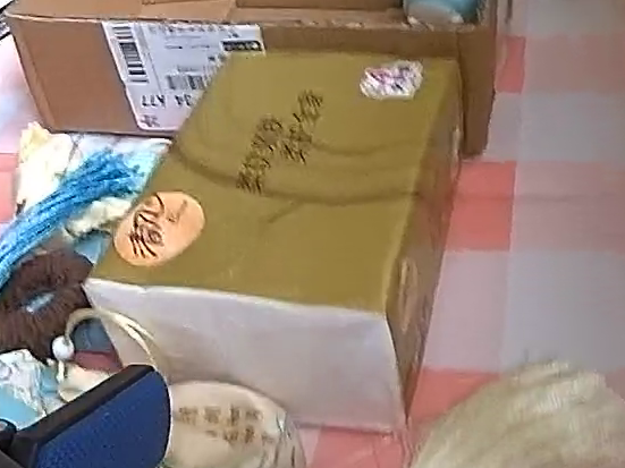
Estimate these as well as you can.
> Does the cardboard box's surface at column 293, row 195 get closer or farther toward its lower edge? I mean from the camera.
closer
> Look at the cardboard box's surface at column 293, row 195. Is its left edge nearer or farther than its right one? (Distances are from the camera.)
farther
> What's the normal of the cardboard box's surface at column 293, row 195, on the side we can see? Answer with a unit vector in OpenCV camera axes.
(-0.14, -0.72, -0.68)
